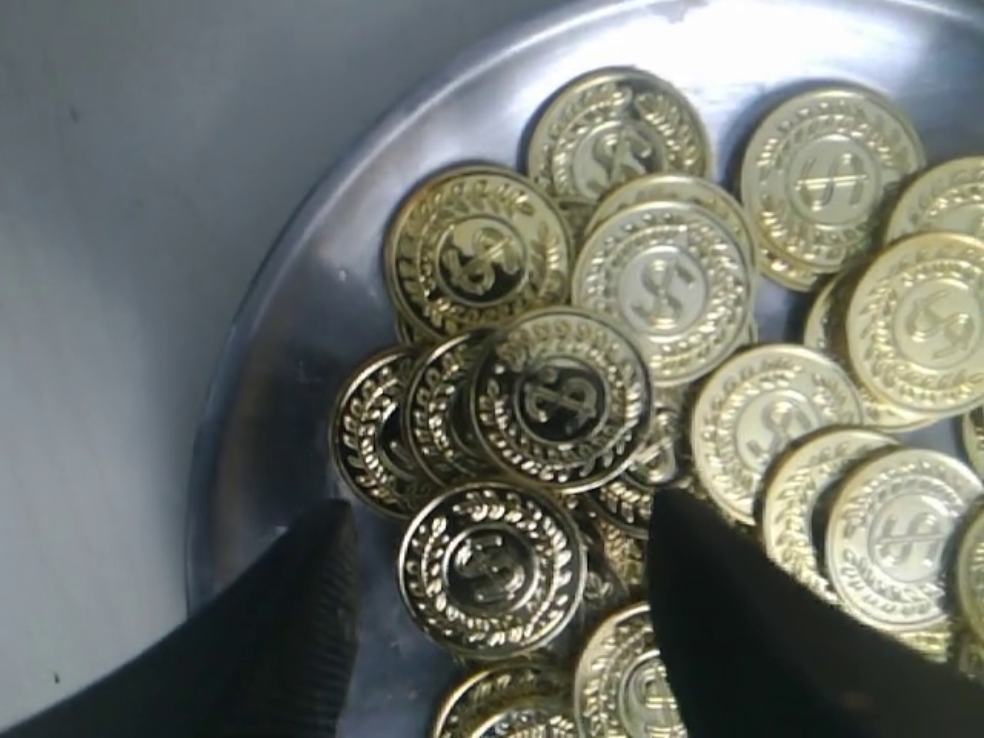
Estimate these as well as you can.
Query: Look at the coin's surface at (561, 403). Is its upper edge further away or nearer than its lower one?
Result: Nearer.
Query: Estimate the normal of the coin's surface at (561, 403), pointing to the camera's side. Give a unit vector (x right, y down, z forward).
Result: x=0.02, y=0.10, z=-1.00
